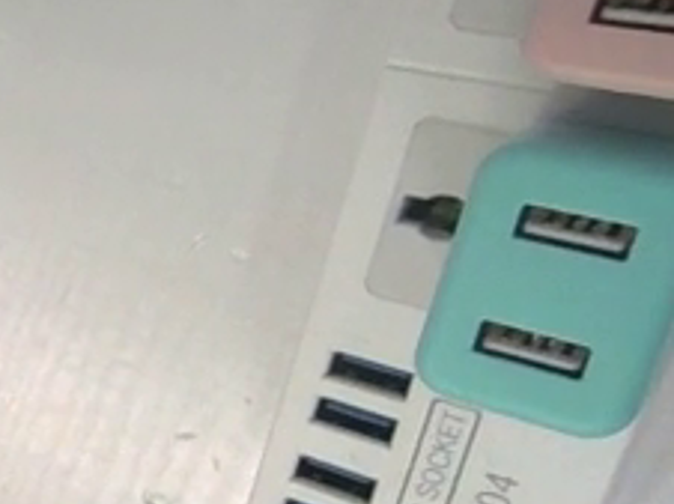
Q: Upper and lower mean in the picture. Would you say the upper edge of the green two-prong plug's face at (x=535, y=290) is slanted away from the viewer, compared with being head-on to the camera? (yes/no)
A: No
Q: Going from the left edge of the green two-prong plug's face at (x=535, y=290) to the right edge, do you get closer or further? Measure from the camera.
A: Closer
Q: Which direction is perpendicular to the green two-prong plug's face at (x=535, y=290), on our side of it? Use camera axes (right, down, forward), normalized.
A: x=-0.24, y=0.14, z=-0.96
